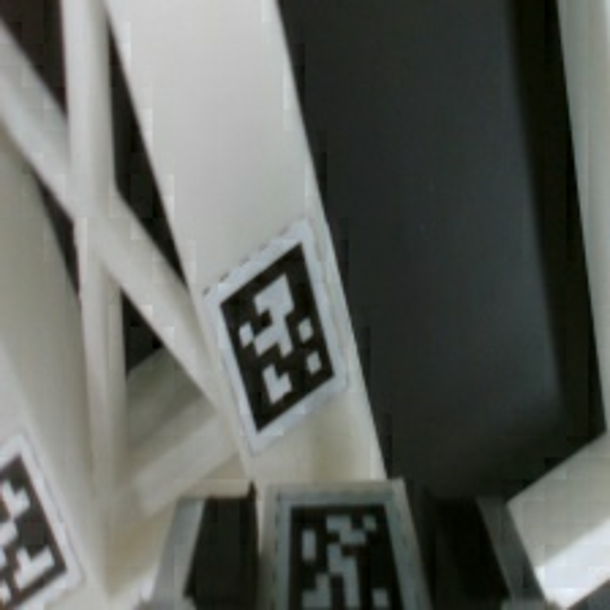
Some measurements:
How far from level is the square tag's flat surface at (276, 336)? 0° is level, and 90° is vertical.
1 deg

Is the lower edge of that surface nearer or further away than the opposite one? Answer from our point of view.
further away

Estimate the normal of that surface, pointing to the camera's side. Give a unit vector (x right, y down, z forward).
(0.05, 0.34, -0.94)

